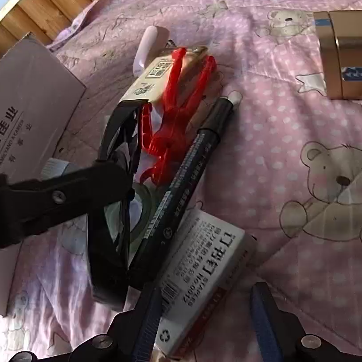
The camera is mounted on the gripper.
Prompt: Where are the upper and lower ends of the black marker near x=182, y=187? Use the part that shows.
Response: x=233, y=90 and x=134, y=287

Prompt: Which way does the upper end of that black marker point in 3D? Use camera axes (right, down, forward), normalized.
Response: x=0.41, y=-0.81, z=0.42

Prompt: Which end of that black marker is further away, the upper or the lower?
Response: The upper end.

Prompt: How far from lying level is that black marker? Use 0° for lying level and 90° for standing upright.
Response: 6°.

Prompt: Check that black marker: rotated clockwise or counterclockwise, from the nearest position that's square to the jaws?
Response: Clockwise.

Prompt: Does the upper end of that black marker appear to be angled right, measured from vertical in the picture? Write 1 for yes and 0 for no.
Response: 1

